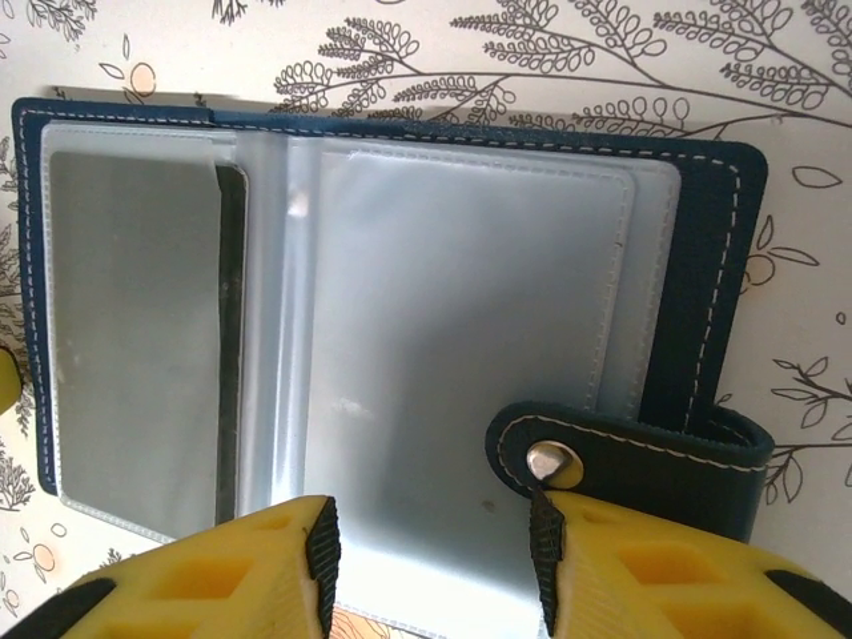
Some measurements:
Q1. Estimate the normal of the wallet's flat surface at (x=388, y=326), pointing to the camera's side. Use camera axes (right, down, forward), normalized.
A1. x=-0.32, y=0.19, z=-0.93

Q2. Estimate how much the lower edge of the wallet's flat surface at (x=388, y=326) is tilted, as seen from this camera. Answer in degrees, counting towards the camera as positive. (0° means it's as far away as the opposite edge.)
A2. -12

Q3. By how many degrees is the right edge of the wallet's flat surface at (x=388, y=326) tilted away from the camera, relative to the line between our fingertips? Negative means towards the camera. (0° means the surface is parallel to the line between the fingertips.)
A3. -18

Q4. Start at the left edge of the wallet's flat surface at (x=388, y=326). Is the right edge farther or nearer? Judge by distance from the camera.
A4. Nearer.

